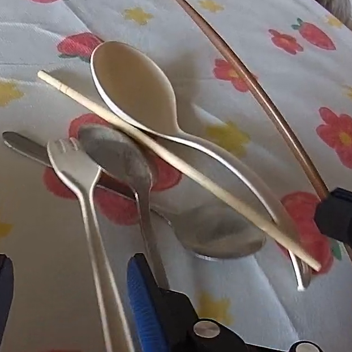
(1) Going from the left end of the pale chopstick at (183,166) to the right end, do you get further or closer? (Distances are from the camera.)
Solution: Closer.
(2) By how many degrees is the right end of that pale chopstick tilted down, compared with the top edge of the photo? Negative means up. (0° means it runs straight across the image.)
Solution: 35
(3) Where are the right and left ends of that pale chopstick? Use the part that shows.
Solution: (320,268) and (37,73)
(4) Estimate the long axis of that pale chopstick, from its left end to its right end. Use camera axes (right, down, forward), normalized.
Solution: (0.79, 0.55, -0.26)
